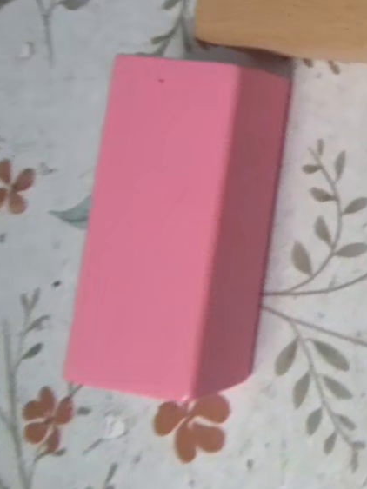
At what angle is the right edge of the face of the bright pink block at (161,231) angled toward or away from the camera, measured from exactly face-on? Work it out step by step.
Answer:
Normal (right, down, forward): (-0.70, 0.03, -0.72)
Result: toward by 46°
